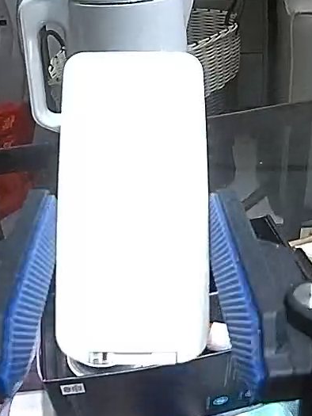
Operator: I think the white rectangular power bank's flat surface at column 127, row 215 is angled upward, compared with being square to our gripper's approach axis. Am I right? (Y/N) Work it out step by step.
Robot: Normal (right, down, forward): x=0.00, y=-0.10, z=-1.00
Fingers: x=-0.05, y=-0.51, z=0.86
Result: Y
